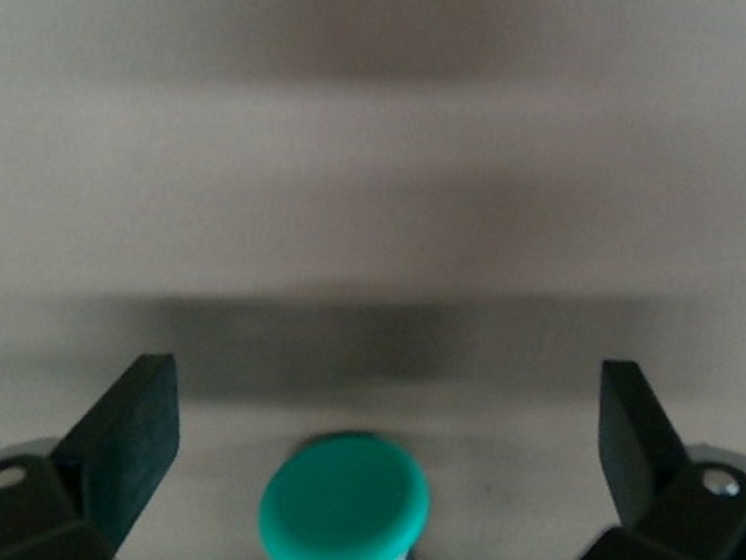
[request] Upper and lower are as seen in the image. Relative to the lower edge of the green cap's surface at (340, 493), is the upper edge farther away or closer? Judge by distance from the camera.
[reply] farther away
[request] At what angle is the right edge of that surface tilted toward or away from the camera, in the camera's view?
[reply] toward by 8 degrees
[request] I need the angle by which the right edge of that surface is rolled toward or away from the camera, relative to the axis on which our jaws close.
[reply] toward by 1 degree
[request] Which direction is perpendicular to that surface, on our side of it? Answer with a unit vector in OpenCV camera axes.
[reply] [-0.08, -0.78, -0.62]
